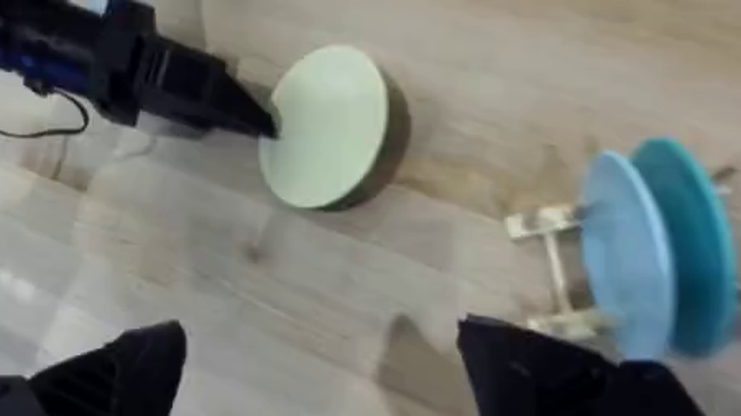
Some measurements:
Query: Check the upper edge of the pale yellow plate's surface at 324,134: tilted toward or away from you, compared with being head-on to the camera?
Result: Away.
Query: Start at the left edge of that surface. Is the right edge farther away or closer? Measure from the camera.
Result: Closer.
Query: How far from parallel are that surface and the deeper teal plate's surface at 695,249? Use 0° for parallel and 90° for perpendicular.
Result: 65 deg.
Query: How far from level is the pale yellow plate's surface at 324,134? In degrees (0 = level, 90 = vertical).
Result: 14 deg.
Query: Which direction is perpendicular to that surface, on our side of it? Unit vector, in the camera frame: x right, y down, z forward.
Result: (-0.44, -0.22, -0.87)
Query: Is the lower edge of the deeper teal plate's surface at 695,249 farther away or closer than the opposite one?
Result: Farther away.
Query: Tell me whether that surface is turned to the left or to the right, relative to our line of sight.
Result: Left.
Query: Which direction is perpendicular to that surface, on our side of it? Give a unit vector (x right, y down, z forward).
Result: (-0.99, 0.15, -0.02)
